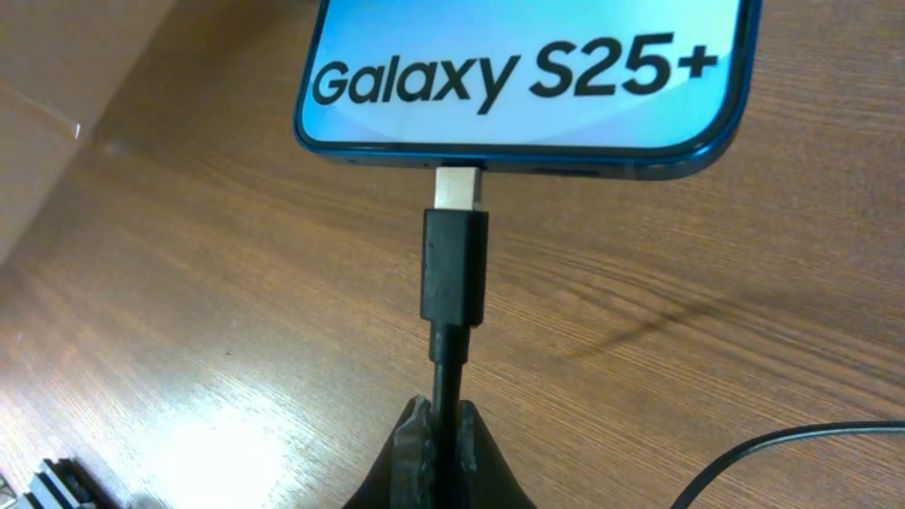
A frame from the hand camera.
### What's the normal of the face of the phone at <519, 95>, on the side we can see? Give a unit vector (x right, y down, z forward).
(-0.41, -0.16, -0.90)

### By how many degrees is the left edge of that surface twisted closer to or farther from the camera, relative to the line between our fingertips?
24 deg farther from the camera

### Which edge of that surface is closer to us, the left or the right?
The right edge

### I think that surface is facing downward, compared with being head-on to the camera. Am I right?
No

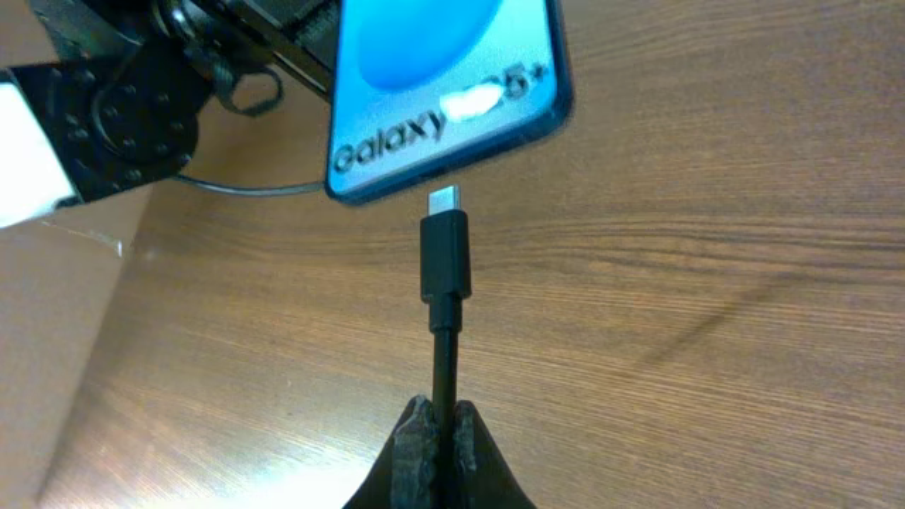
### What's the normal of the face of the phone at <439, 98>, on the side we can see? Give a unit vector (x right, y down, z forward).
(-0.54, -0.26, -0.80)

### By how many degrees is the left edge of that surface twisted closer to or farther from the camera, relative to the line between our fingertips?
33 deg farther from the camera

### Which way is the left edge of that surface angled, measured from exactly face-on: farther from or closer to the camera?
Farther from the camera

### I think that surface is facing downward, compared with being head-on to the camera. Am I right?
No

